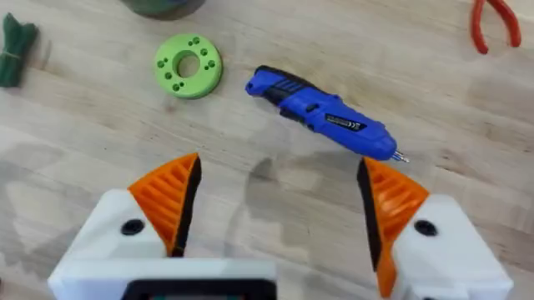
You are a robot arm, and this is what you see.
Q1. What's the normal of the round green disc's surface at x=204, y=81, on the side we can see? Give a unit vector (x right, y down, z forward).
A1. [-0.05, -0.04, -1.00]

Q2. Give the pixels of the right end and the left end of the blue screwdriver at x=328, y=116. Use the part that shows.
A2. x=408, y=161 and x=252, y=73

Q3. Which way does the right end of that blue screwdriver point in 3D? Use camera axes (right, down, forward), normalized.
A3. [0.85, 0.51, -0.12]

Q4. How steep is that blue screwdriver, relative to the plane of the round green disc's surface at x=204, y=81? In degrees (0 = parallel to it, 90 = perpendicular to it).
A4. 3 degrees

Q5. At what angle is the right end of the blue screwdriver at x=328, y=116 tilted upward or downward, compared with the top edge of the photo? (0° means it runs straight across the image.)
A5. downward by 29 degrees

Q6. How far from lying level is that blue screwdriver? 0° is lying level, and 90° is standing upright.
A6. 3 degrees

